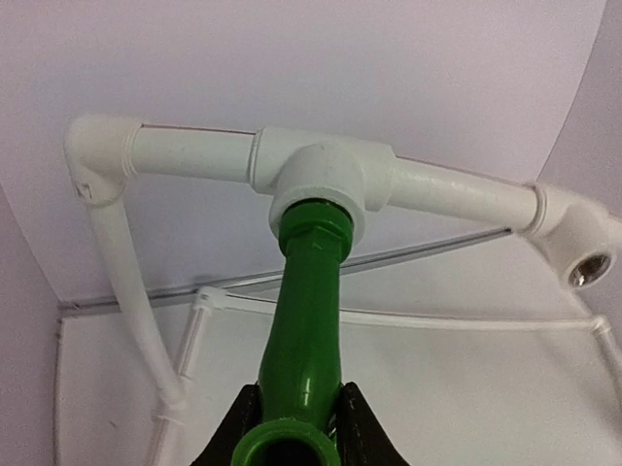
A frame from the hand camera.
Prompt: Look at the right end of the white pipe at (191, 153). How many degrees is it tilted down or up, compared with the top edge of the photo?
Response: down by 6°

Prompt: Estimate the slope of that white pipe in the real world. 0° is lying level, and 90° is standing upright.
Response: 0°

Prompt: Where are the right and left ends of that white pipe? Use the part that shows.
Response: (250, 160) and (131, 147)

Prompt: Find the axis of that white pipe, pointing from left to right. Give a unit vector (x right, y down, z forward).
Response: x=0.99, y=0.15, z=0.03

